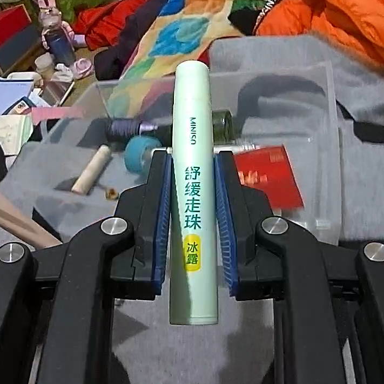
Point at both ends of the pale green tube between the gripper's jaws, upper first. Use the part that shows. (194, 61) and (195, 324)
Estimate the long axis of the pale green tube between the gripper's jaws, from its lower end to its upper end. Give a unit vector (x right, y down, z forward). (0.00, -0.92, 0.40)
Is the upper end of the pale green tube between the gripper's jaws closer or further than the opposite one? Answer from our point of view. Further.
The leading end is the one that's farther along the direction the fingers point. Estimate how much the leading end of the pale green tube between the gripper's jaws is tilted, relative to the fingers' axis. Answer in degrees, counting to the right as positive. 0
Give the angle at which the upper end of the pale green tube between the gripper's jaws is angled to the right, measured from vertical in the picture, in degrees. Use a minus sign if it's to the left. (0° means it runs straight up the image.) 0
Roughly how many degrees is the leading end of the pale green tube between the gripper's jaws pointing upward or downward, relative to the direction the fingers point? 32 degrees up.
